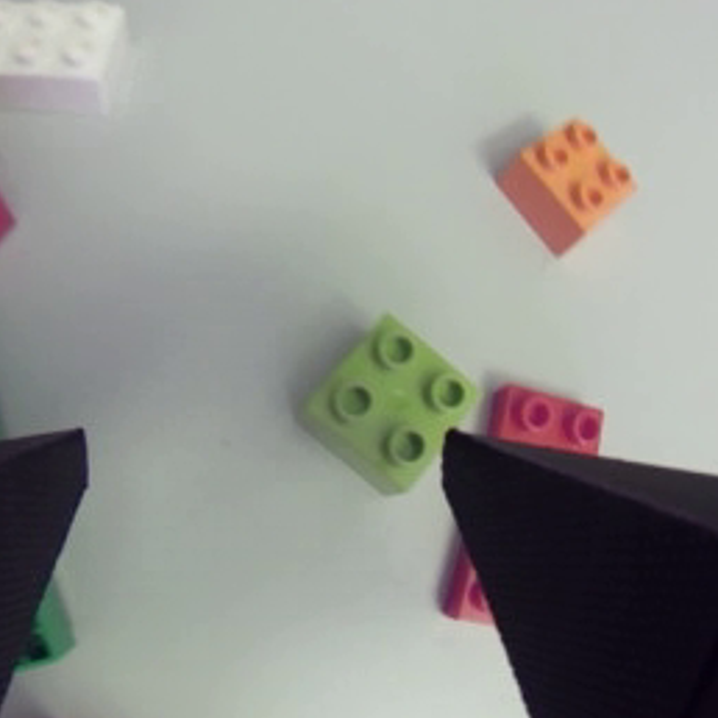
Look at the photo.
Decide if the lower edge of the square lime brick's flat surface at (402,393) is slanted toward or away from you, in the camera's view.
Toward.
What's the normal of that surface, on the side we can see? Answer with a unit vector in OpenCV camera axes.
x=0.18, y=-0.24, z=-0.95
